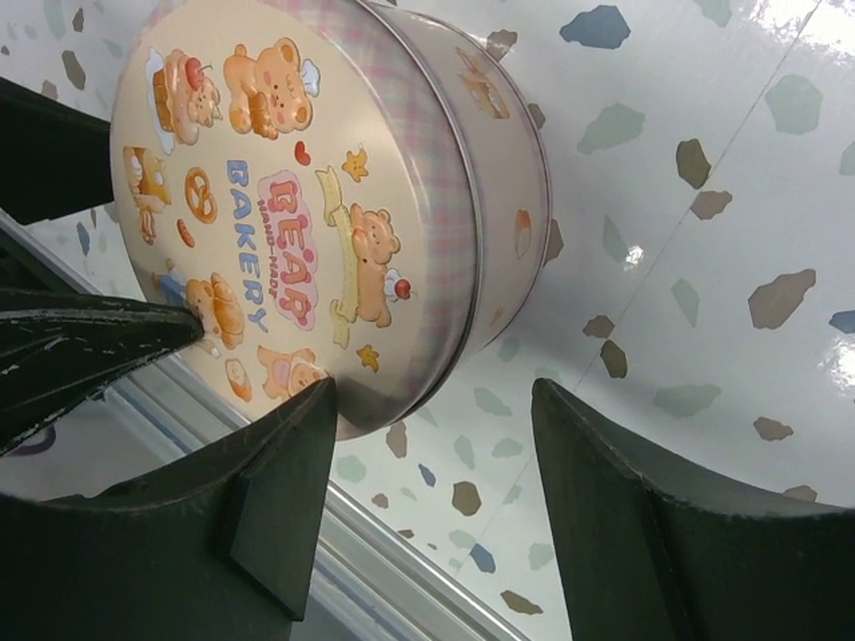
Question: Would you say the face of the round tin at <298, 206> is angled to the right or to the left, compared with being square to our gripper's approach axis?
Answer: left

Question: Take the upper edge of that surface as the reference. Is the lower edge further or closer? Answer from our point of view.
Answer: further

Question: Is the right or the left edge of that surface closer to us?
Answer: right

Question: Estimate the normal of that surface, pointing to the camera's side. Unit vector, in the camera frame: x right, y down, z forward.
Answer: x=-0.51, y=0.31, z=-0.80

